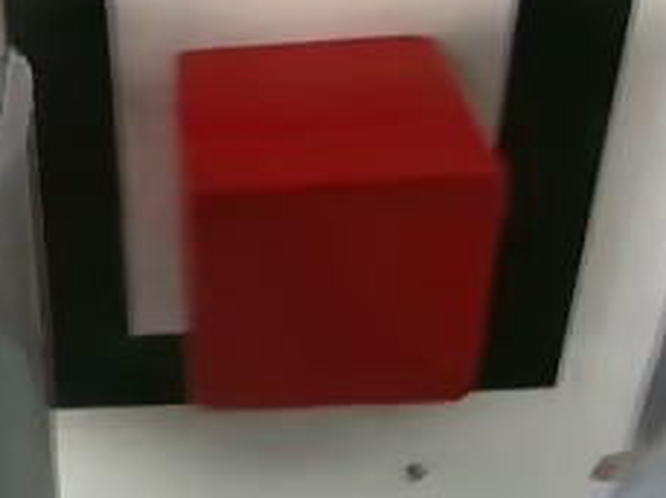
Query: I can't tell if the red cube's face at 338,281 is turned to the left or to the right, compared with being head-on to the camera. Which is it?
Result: right
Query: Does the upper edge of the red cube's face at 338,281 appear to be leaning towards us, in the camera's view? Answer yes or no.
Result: yes
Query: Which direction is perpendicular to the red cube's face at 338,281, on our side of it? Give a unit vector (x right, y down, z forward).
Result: [0.17, 0.59, -0.79]
